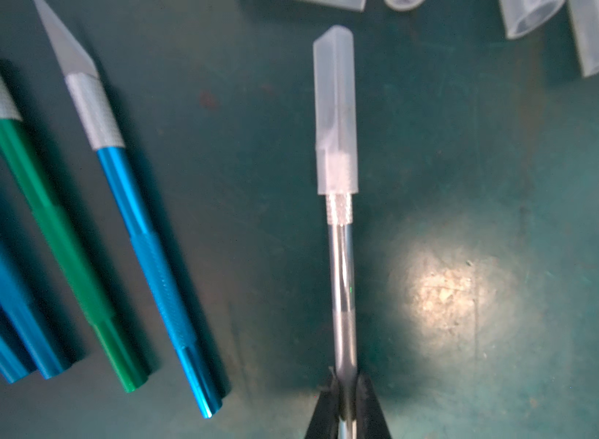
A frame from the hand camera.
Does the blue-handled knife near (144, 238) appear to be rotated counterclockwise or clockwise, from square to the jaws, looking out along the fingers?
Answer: Counterclockwise
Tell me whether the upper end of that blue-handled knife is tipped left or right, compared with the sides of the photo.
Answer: Left
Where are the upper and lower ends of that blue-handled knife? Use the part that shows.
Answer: (50, 1) and (213, 414)
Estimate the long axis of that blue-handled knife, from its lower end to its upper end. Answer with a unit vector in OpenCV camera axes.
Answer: [-0.28, -0.96, -0.06]
